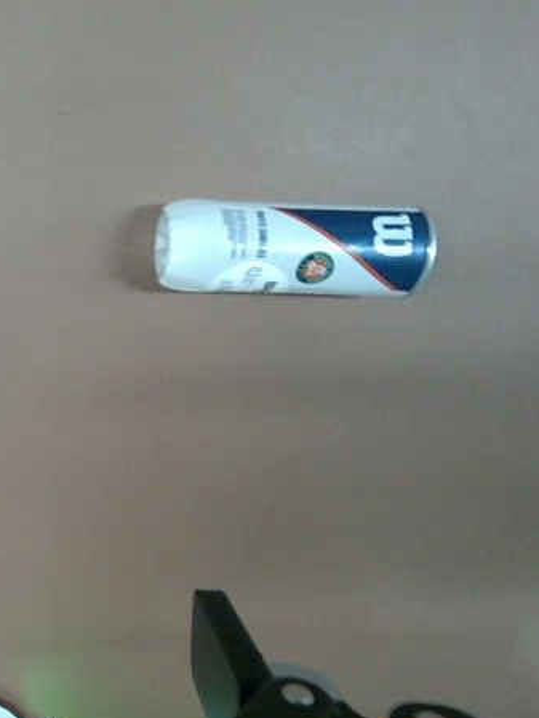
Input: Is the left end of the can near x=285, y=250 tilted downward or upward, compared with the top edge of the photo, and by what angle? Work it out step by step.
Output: Ends: left x=155, y=246; right x=435, y=253
Result: up by 1 deg
